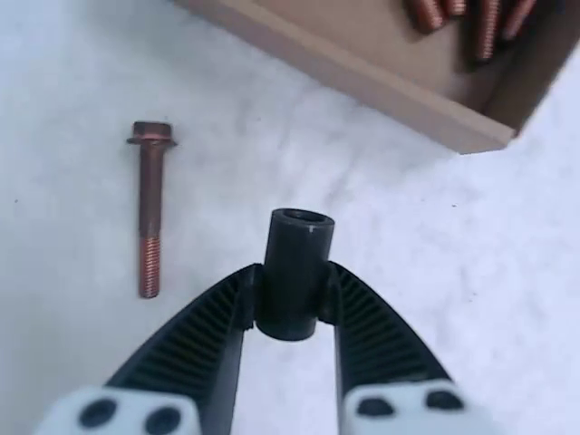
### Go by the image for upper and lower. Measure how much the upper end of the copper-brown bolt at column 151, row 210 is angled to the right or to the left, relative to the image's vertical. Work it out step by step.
Ends: upper column 154, row 121; lower column 147, row 298
Result: 2° right

